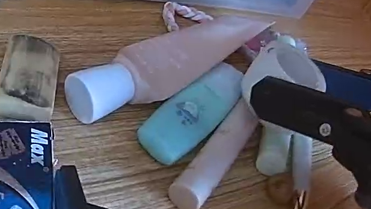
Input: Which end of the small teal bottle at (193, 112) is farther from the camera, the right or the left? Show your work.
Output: Ends: right (237, 69); left (147, 153)
Axis, left to right (right, down, forward): (0.56, -0.47, 0.68)
Result: The right end.
